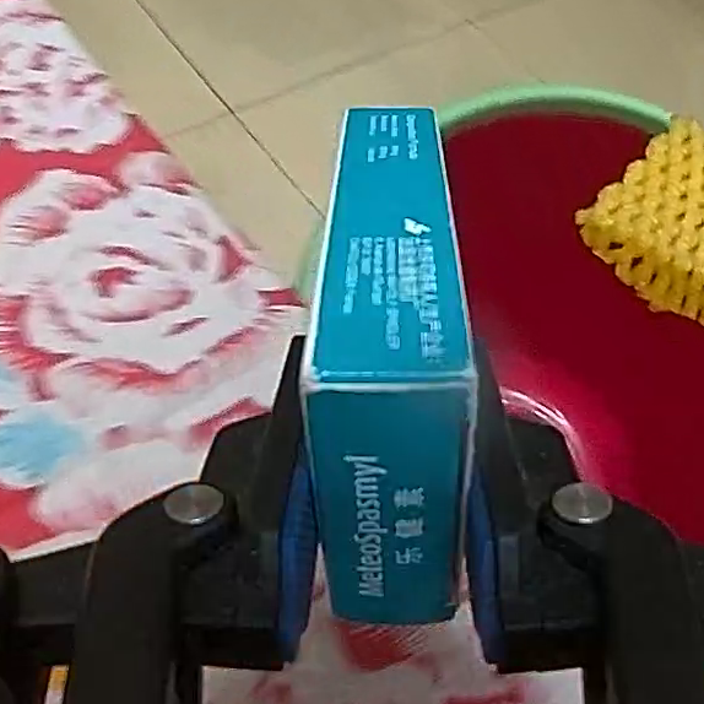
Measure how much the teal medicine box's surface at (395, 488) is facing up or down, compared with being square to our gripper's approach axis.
down by 7°
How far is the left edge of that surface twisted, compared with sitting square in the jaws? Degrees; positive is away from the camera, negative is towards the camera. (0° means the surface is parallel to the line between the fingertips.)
0
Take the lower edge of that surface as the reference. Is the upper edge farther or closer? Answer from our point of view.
closer
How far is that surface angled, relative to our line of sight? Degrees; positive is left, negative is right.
0
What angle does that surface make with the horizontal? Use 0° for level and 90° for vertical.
66°
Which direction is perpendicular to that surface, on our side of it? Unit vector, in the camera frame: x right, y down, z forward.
[-0.05, 0.59, -0.81]
